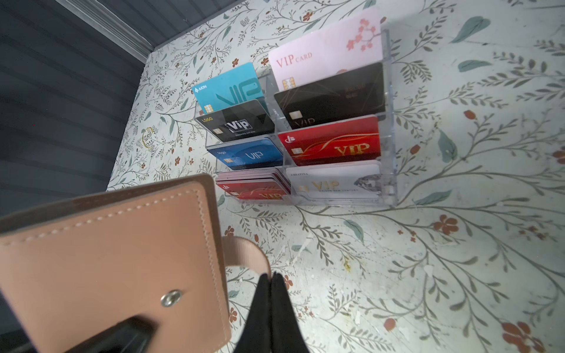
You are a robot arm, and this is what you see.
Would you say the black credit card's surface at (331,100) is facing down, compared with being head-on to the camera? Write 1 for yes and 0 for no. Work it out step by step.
Normal (right, down, forward): x=-0.20, y=0.86, z=-0.47
Result: 1
